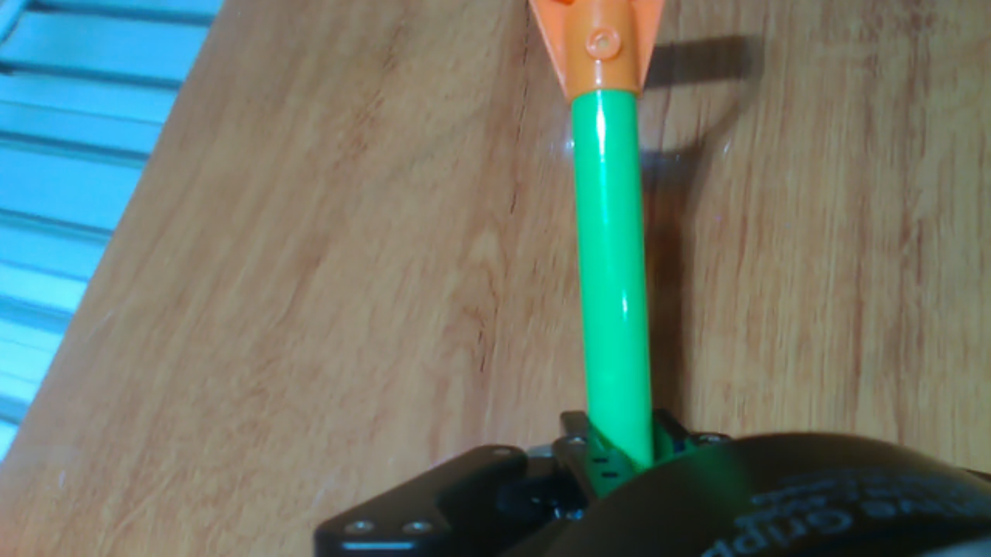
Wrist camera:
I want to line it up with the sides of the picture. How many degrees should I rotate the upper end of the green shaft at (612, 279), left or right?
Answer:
Turn it right by 3 degrees
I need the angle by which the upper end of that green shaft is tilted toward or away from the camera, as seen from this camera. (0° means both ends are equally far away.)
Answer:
Away by 2 degrees
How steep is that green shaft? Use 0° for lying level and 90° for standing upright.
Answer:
20 degrees
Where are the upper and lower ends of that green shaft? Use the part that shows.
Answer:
(601, 91) and (624, 468)
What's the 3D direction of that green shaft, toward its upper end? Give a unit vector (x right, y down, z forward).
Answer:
x=-0.05, y=-1.00, z=0.05
